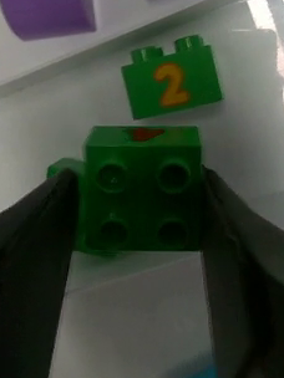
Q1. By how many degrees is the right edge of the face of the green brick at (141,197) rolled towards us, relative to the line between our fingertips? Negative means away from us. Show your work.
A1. Normal (right, down, forward): (-0.08, 0.30, -0.95)
Line between the fingertips: (1.00, 0.01, -0.03)
Result: 3

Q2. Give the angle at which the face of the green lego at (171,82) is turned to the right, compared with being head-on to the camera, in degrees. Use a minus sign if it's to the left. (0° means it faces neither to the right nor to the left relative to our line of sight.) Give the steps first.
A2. Normal (right, down, forward): (-0.19, 0.26, -0.95)
Result: -7

